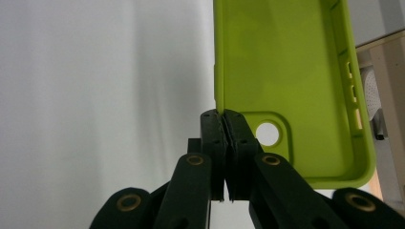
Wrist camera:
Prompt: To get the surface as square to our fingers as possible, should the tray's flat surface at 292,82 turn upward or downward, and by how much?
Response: Turn it downward by 27°

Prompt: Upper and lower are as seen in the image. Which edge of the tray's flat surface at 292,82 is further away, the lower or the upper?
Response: The upper edge

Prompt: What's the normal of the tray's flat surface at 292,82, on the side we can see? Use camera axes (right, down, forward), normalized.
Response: [-0.03, -0.17, -0.99]

